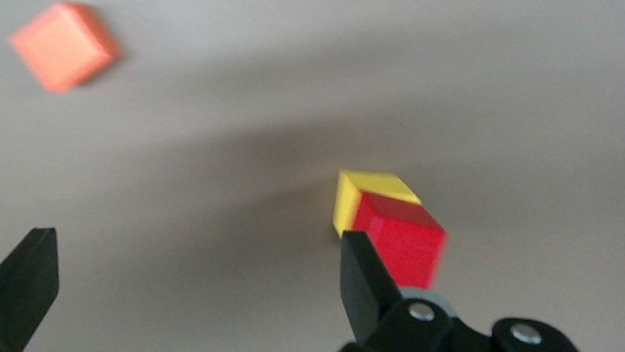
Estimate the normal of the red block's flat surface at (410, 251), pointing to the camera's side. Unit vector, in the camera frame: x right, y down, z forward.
(0.09, 0.34, -0.94)
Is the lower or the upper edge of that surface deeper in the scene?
lower
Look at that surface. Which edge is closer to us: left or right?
left
